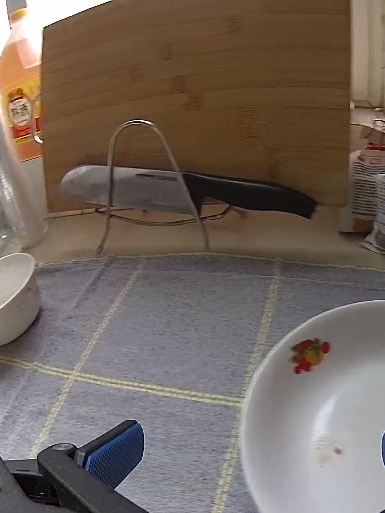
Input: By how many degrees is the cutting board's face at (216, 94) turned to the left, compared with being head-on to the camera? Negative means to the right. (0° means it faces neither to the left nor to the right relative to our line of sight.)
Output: 18
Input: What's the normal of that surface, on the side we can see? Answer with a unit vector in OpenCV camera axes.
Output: x=-0.35, y=0.28, z=-0.89
